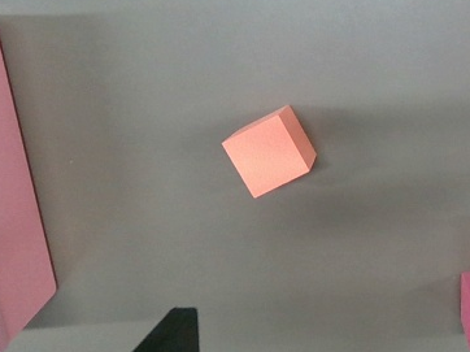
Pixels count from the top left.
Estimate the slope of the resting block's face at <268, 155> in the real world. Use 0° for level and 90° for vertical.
2 degrees

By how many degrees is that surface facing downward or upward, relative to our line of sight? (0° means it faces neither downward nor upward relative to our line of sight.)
14 degrees down

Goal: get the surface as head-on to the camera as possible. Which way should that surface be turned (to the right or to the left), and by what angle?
turn it 10 degrees right

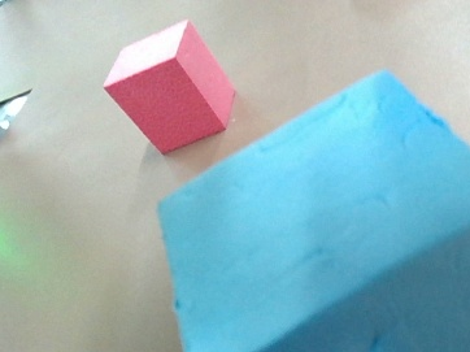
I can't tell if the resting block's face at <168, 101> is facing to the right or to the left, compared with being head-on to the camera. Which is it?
left

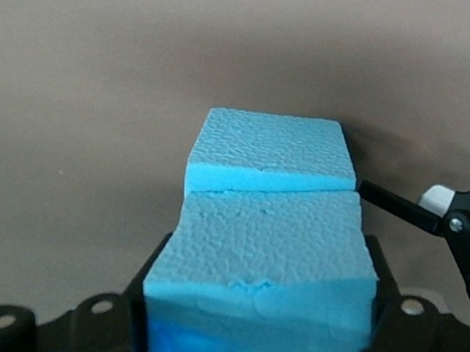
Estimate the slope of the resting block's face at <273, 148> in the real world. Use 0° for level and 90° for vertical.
89 degrees

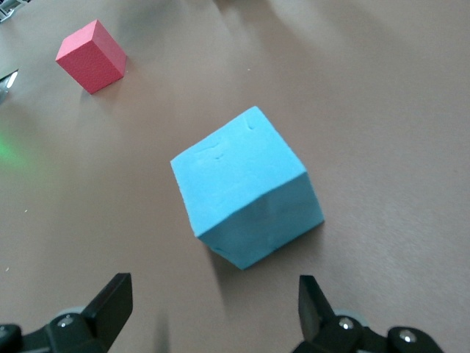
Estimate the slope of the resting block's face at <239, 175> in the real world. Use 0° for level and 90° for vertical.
1 degree

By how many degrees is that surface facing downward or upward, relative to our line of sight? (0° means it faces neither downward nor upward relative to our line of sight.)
34 degrees up

